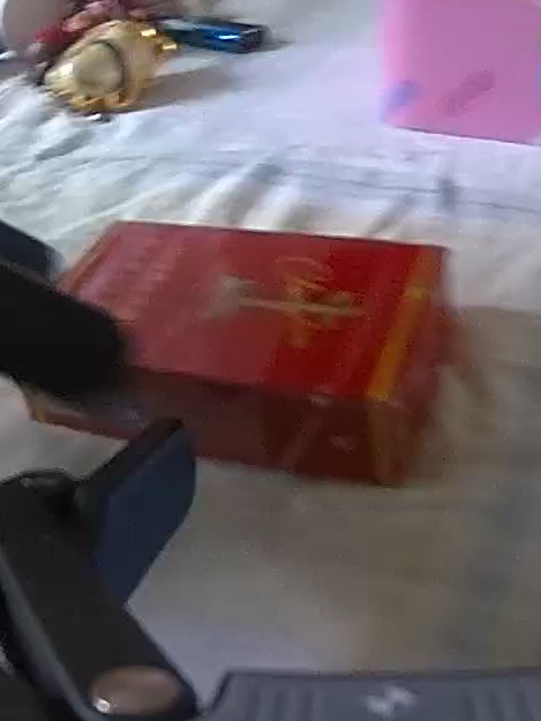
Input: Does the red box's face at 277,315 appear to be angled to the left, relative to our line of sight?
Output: yes
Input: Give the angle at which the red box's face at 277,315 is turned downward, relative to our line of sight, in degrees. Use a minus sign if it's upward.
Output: -52
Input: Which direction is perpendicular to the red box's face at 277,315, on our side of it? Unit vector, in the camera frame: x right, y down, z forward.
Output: x=-0.14, y=-0.75, z=-0.65
